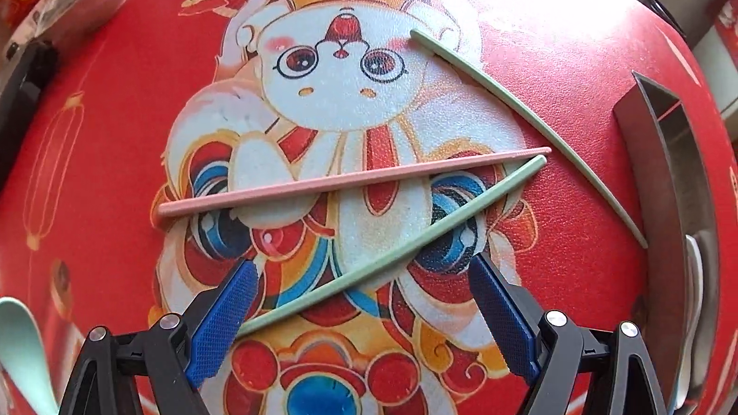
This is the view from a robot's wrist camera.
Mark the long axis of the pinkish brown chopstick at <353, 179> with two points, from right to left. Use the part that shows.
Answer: <551, 150> and <156, 211>
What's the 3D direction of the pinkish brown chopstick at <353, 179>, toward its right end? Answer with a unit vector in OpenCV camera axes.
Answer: [0.98, -0.16, 0.07]
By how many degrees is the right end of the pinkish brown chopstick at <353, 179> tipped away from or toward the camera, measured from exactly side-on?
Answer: 3° away from the camera
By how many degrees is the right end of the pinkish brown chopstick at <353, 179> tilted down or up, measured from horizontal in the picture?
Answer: 9° up
